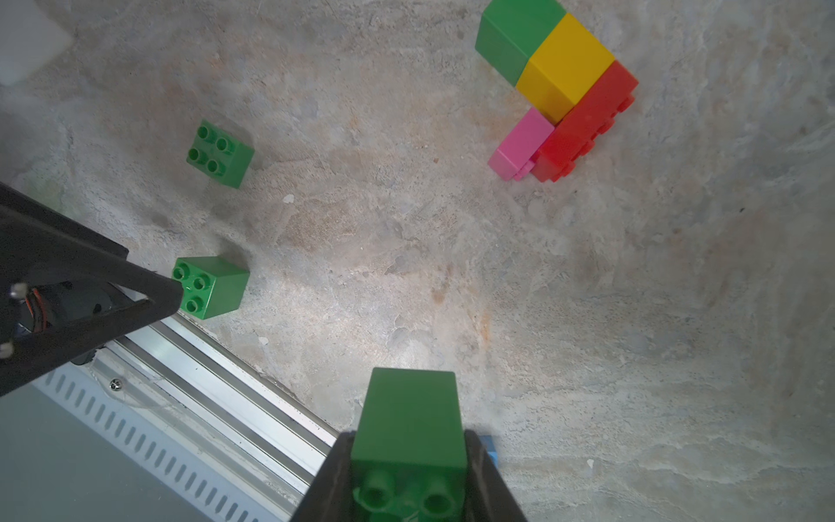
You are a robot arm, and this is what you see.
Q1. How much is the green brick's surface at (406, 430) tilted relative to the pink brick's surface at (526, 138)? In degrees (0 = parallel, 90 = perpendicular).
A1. 77 degrees

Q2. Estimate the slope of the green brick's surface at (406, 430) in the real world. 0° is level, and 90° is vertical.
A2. 77 degrees

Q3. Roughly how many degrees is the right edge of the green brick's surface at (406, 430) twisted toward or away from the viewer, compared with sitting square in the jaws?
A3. 0 degrees

